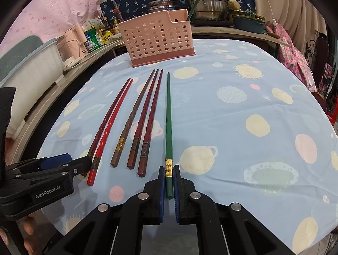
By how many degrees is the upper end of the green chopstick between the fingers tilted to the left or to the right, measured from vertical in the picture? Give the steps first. Ends: upper (168, 72); lower (169, 199)
Result: 0°.
